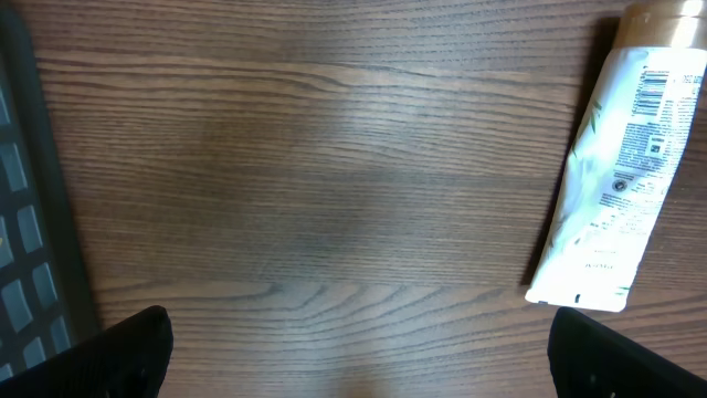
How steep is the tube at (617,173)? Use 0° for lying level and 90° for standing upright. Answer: 1 degree
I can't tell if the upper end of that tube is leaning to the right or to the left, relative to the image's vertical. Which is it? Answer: right
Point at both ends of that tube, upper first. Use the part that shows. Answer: (667,2) and (576,317)
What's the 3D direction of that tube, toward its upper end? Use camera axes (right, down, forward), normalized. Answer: (0.12, -0.97, -0.22)
